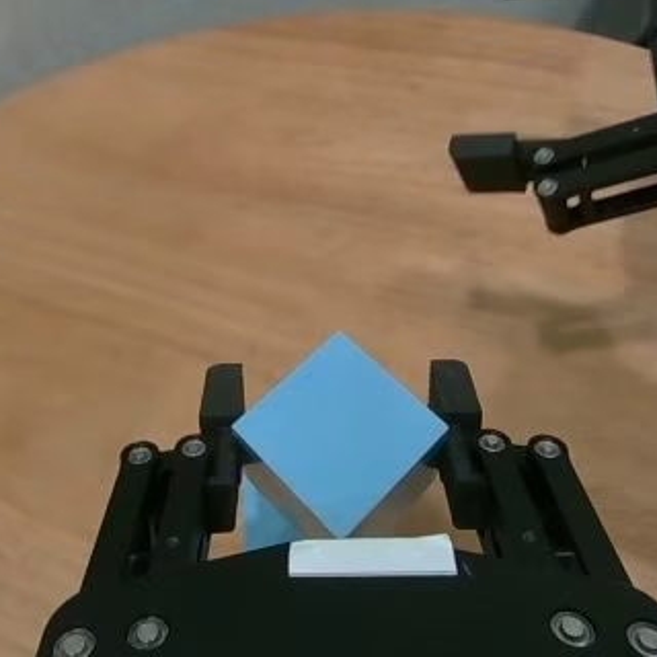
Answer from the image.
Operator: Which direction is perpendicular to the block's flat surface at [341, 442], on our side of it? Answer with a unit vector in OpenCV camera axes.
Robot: [0.02, -0.46, -0.89]
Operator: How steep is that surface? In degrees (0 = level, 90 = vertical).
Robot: 11 degrees.
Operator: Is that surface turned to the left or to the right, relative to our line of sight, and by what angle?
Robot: To the right by 2 degrees.
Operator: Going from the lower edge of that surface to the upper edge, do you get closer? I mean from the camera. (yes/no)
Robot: No.
